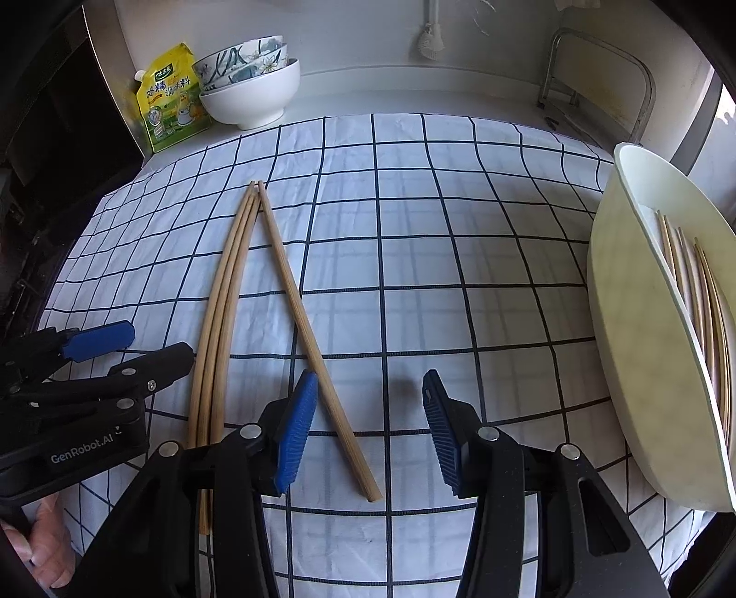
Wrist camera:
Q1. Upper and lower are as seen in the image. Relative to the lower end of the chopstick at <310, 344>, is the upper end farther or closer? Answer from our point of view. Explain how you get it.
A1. Ends: upper <260, 181>; lower <376, 500>
Axis, lower to upper (right, down, forward): [-0.40, -0.79, 0.48]
Result: Farther

